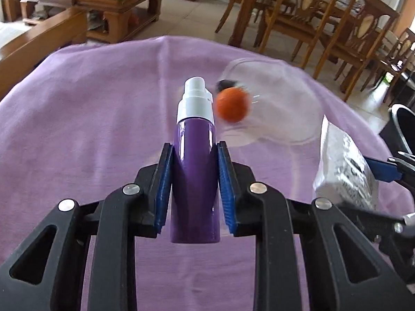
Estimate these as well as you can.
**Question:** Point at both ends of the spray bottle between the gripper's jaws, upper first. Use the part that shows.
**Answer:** 195,76 and 194,244

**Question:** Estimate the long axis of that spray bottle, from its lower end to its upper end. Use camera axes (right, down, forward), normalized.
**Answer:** [-0.03, -0.93, 0.37]

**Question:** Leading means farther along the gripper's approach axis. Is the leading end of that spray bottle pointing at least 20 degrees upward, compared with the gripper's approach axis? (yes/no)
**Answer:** Yes

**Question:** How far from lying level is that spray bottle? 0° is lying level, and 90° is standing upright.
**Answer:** 11 degrees

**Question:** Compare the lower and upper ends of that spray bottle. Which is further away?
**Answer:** Upper

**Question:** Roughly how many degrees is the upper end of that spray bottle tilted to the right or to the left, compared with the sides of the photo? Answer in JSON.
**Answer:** {"direction": "none", "degrees": 0}

